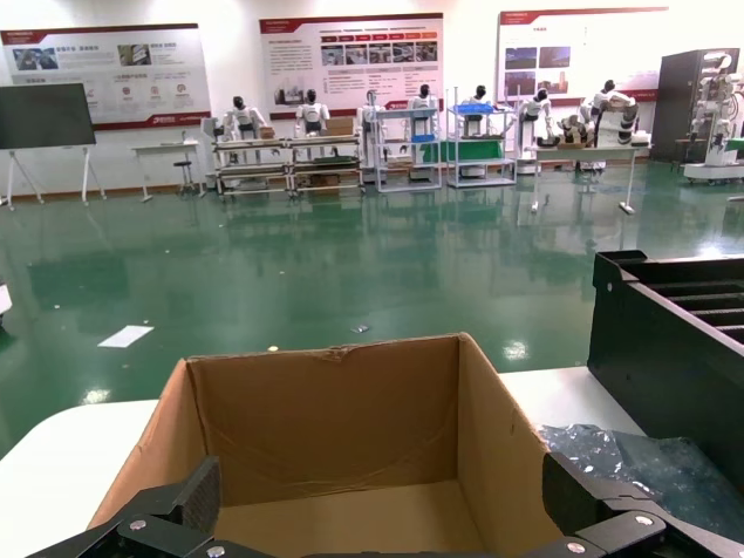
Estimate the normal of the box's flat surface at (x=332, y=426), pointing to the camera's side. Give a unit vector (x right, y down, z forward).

(0.11, 0.33, -0.94)

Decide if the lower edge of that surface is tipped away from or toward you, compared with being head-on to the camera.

Away.

